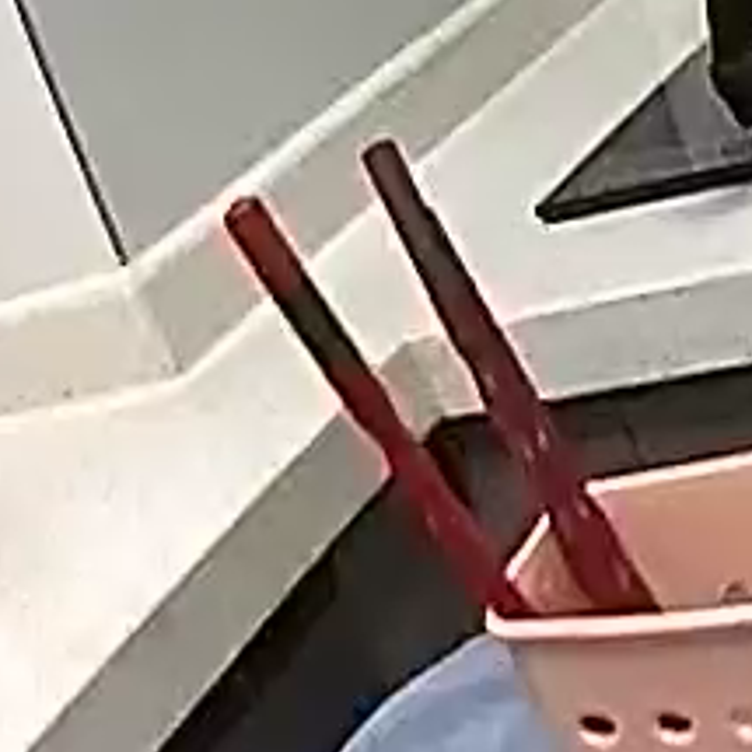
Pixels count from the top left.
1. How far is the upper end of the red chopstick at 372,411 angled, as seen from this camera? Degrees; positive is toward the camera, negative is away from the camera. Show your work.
Ends: upper 234,198; lower 516,621
Axis, lower to upper (right, down, forward): (-0.53, -0.79, -0.32)
Result: 19
